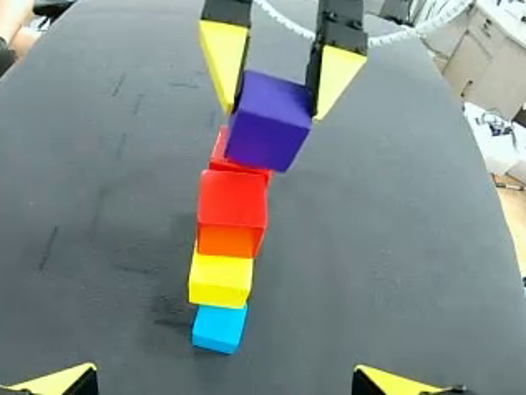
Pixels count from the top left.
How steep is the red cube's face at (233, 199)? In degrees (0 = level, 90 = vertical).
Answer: 1°
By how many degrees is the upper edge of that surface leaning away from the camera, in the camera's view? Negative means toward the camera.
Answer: 35
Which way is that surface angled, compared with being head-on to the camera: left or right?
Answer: right
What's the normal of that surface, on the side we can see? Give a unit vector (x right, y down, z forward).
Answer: [0.20, -0.57, -0.80]
